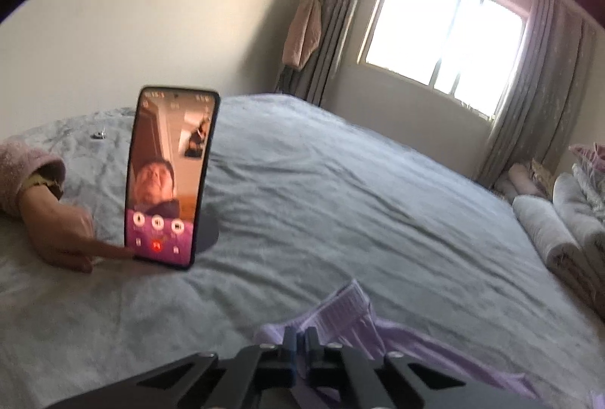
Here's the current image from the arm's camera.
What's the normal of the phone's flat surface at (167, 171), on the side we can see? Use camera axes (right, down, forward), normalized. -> [0.10, 0.23, -0.97]
